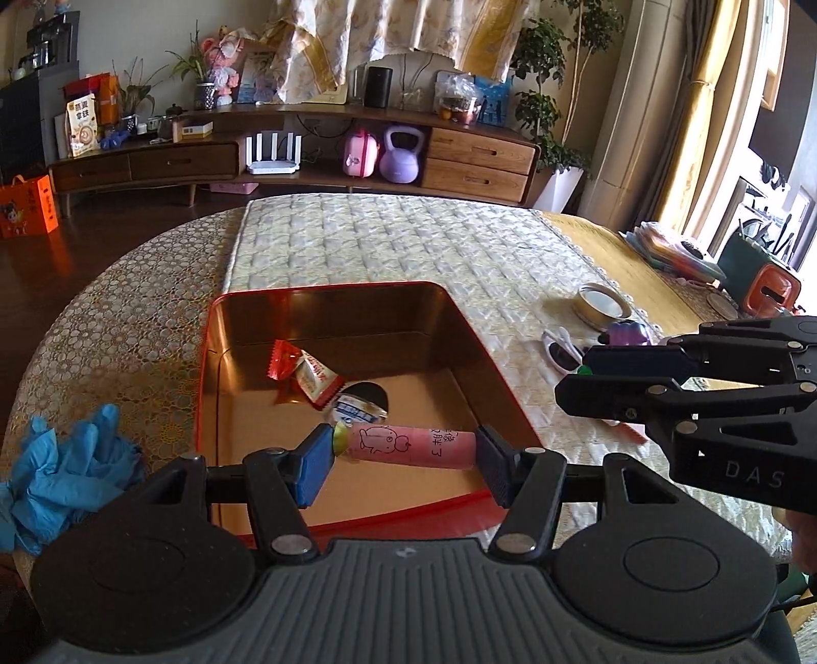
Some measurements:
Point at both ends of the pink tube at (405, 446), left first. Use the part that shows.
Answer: (334, 439) and (476, 450)
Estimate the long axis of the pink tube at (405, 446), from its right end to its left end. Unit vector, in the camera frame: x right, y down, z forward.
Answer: x=-1.00, y=-0.05, z=0.08
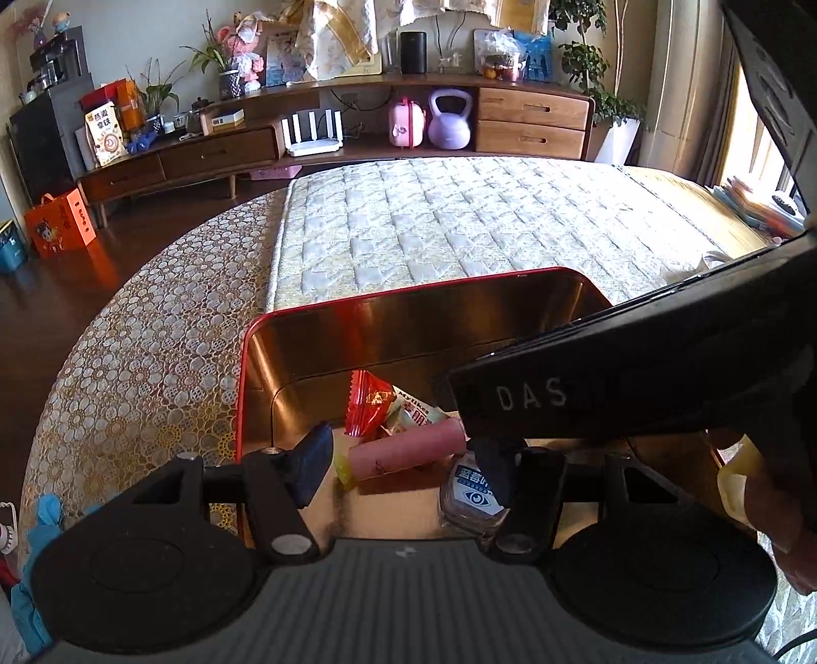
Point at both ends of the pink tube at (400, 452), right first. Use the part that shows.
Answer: (464, 431) and (335, 470)
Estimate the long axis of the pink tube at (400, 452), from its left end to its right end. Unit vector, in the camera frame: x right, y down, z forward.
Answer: x=0.95, y=-0.24, z=0.20
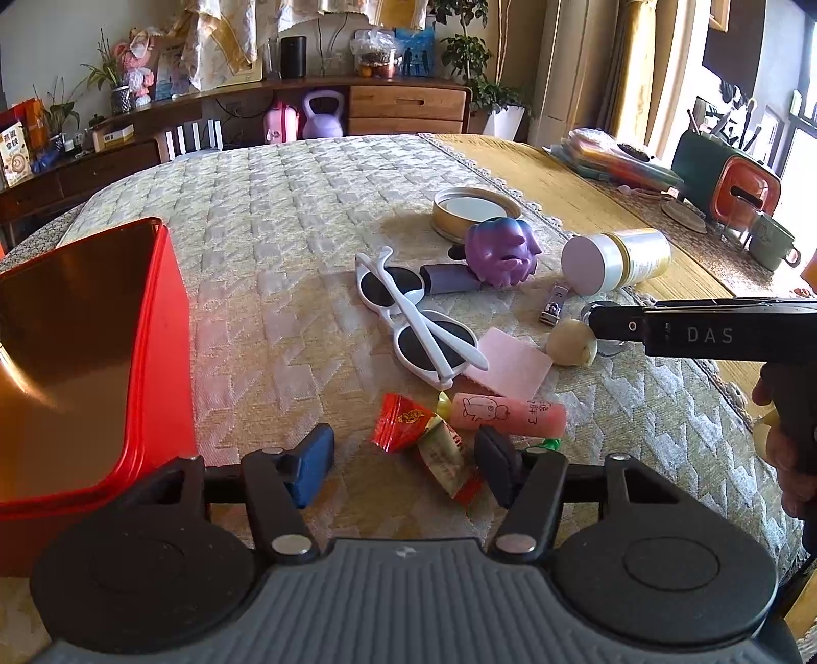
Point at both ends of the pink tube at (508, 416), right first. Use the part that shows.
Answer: (565, 425) and (451, 406)
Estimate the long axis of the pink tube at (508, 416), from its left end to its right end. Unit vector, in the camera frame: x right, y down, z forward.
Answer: x=0.96, y=0.15, z=-0.23
